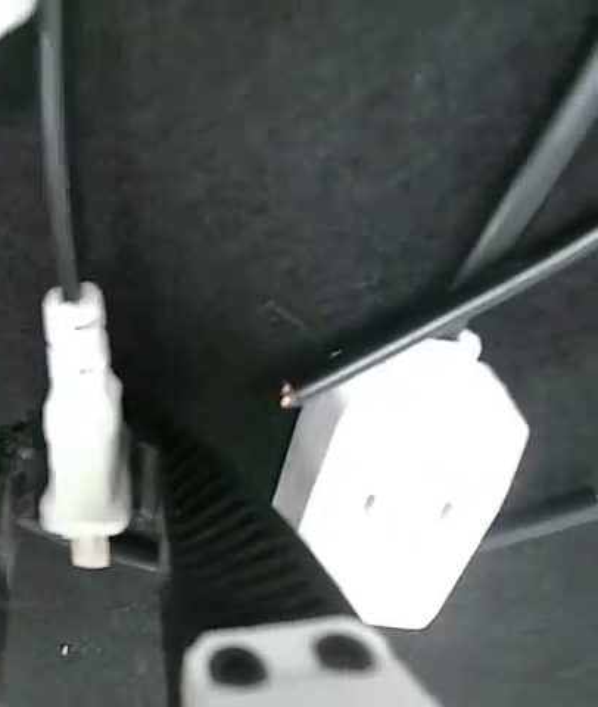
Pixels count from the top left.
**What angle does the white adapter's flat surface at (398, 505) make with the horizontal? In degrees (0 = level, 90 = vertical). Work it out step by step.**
Normal (right, down, forward): (0.14, 0.53, -0.84)
Up: (0.17, 0.58, -0.79)
Result: 4 degrees

